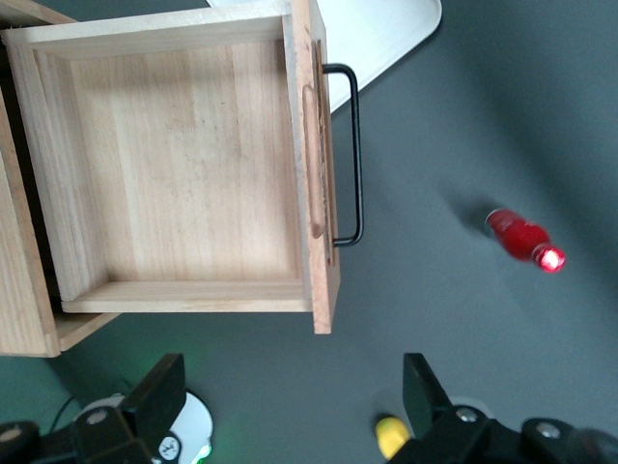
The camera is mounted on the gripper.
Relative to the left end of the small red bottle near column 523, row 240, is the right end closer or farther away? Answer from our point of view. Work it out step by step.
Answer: Ends: right column 562, row 267; left column 488, row 214
Axis, left to right (right, down, forward): x=-0.08, y=0.31, z=-0.95
Result: Closer
